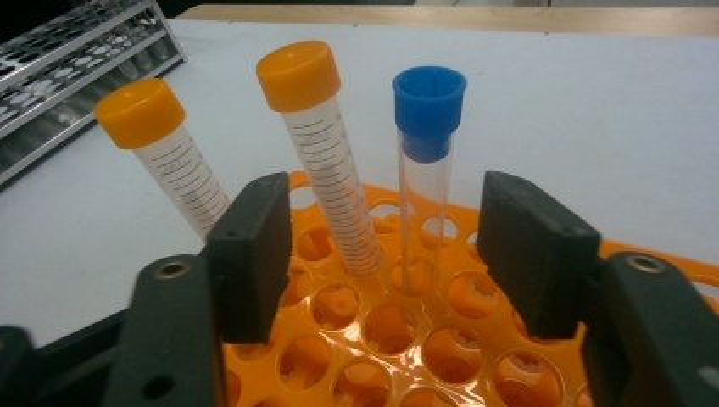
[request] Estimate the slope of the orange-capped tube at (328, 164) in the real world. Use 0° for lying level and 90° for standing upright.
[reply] 85°
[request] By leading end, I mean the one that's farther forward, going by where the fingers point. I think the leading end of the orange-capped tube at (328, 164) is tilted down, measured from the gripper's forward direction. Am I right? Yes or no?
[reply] Yes
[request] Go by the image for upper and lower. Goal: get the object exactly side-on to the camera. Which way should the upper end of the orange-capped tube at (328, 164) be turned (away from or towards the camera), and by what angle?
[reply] Turn it 39° away from the camera
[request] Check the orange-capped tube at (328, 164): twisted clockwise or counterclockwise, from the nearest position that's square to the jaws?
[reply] Counterclockwise
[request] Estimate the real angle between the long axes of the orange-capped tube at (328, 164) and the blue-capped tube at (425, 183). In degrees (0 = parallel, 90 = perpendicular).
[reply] 8°
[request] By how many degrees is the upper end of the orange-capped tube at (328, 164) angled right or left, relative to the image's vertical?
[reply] 19° left
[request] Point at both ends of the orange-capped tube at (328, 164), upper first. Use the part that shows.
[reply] (287, 46) and (367, 273)
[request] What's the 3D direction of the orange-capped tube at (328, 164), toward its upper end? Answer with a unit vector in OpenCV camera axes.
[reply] (-0.22, -0.71, -0.67)
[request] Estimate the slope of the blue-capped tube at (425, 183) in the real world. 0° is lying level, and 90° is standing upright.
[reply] 85°
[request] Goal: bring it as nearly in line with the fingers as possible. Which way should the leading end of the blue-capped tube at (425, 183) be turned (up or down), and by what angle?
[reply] Turn it 60° up
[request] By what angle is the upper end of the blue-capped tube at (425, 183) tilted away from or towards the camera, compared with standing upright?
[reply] 1° away
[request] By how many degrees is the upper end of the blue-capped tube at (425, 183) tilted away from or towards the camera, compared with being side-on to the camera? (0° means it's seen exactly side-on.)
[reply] 50° towards
